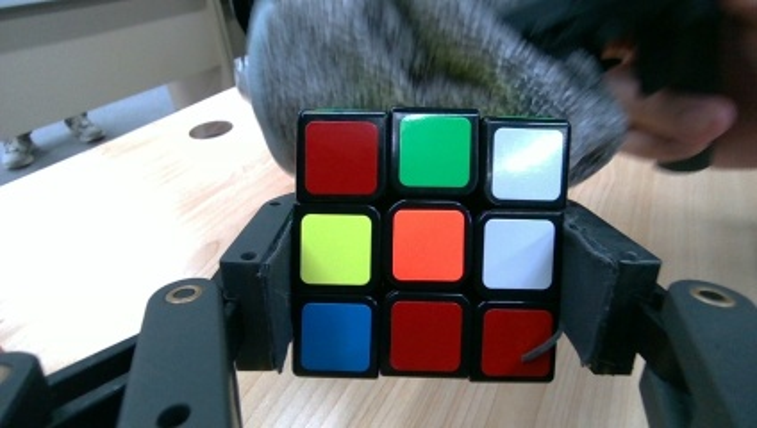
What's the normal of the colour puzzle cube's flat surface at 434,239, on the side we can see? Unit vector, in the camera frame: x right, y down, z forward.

(-0.07, 0.06, -1.00)

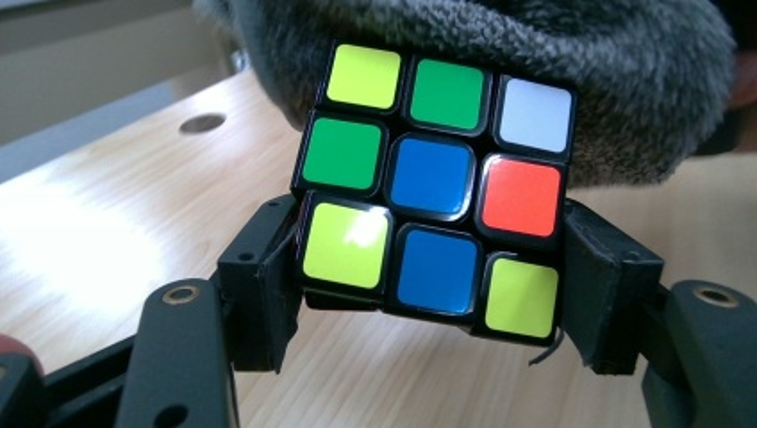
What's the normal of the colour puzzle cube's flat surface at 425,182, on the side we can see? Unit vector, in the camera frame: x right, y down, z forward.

(0.02, -0.12, -0.99)

